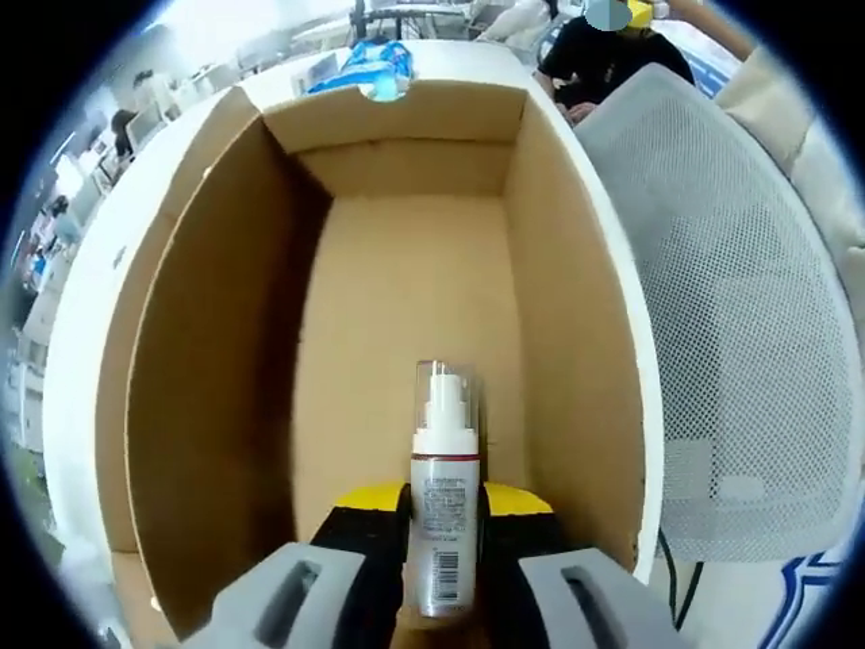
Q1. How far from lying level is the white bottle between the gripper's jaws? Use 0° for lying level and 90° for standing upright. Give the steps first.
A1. Ends: upper x=448, y=361; lower x=438, y=619
Axis, lower to upper (right, down, forward): x=0.06, y=-0.83, z=0.56
Up: x=0.02, y=-0.36, z=-0.93
Result: 13°.

